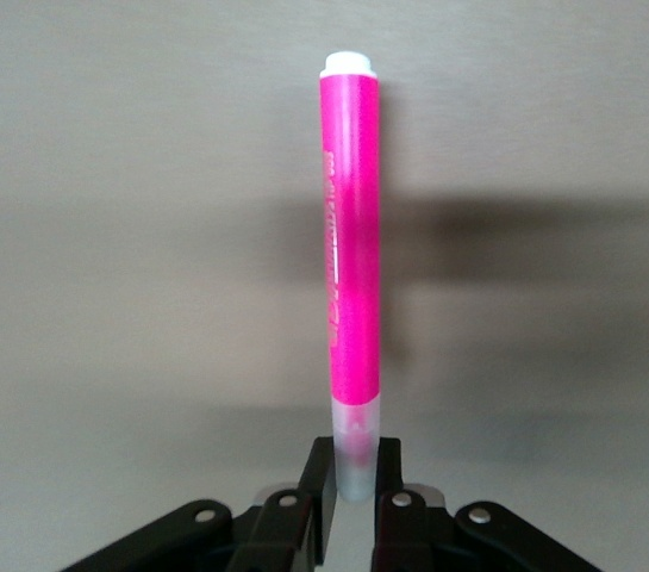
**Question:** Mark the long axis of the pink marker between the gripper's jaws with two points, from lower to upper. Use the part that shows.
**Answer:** (357, 500) and (347, 51)

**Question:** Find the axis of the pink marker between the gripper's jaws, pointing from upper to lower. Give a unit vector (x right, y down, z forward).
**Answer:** [0.04, 0.96, 0.29]

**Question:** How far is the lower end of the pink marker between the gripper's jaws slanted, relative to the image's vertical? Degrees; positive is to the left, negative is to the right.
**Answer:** -1

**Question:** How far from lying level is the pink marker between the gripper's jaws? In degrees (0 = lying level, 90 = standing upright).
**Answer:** 2 deg

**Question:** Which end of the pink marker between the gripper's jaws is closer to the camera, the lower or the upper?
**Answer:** the upper end

